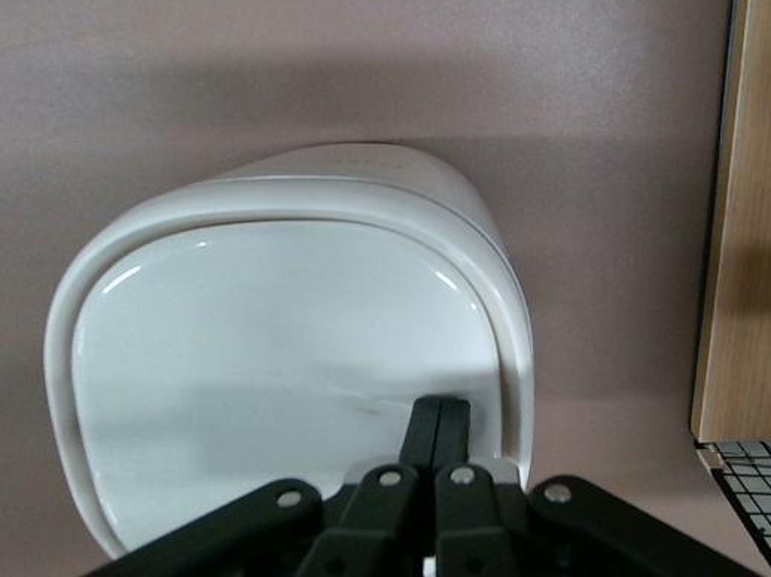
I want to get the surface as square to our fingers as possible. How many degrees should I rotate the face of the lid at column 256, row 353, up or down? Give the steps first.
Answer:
Normal (right, down, forward): (-0.13, 0.33, -0.93)
Fingers: (0.17, -0.24, 0.96)
Result: turn it up by 6°
